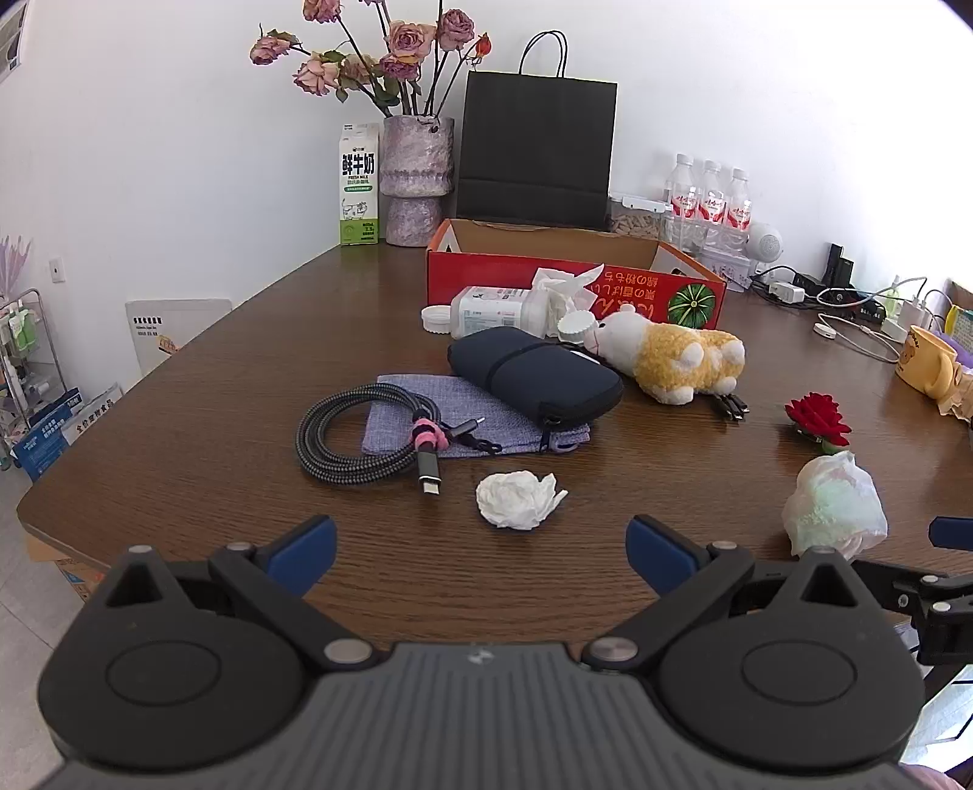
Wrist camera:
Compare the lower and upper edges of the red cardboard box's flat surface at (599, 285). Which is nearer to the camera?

Upper.

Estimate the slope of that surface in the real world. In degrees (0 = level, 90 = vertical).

88 degrees.

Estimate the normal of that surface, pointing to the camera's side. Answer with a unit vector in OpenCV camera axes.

(0.00, 0.54, -0.84)

